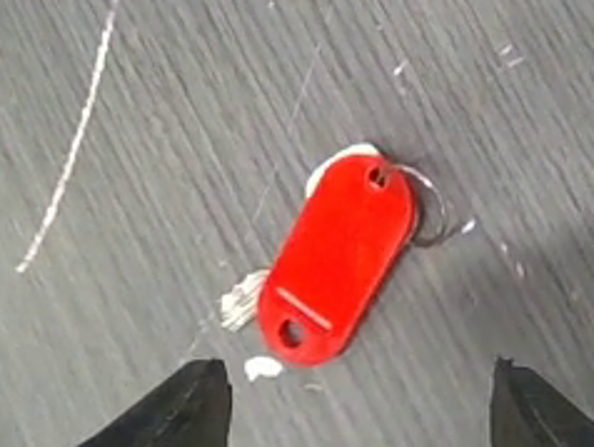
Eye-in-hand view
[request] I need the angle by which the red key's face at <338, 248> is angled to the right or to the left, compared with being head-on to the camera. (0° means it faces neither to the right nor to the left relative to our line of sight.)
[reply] 24° left
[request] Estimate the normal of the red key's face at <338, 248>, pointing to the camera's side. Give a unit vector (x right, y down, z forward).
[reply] x=-0.45, y=0.04, z=-0.89
